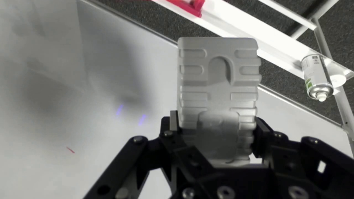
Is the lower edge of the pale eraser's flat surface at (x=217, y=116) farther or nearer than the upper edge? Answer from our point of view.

farther

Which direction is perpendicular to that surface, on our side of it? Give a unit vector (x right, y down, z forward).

[0.04, 0.23, -0.97]

